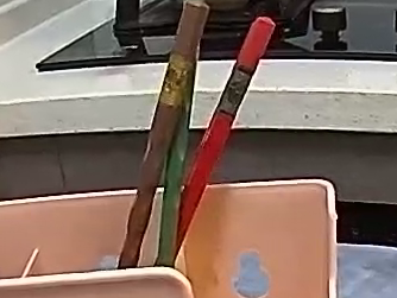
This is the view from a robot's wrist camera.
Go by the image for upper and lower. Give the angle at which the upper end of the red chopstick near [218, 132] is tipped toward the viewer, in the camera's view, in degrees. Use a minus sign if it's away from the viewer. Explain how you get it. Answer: Ends: upper [266, 16]; lower [172, 249]
Axis, lower to upper (right, down, forward): x=0.36, y=-0.93, z=-0.13
Result: 6
